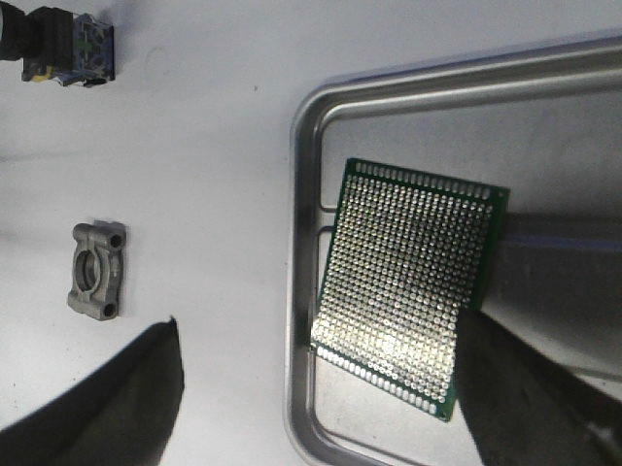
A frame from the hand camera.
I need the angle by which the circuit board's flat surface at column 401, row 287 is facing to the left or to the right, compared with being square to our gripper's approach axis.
38 degrees to the left
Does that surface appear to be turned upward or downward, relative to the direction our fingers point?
Upward
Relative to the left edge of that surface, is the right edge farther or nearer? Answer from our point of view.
Nearer
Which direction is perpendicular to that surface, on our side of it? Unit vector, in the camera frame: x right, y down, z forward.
(-0.59, 0.02, -0.81)
